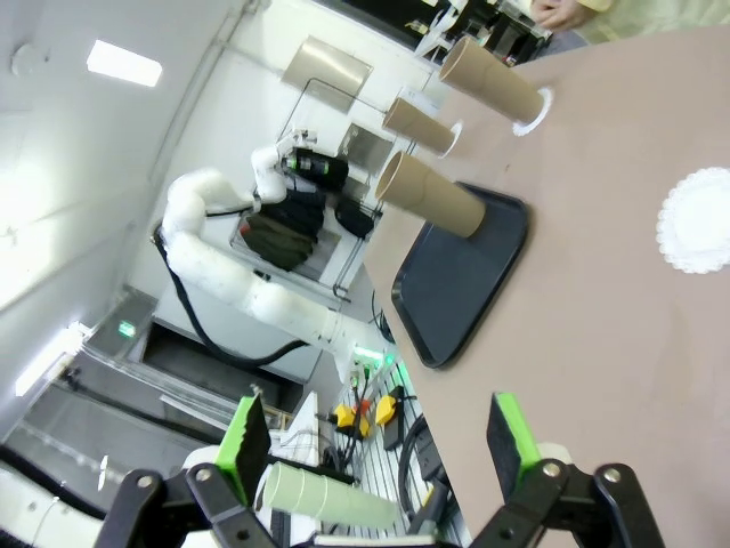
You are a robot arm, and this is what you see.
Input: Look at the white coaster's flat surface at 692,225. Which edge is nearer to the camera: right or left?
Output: Right
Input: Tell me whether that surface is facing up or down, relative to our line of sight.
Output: Up
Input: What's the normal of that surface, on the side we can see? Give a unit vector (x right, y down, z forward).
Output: [-0.88, -0.41, -0.26]
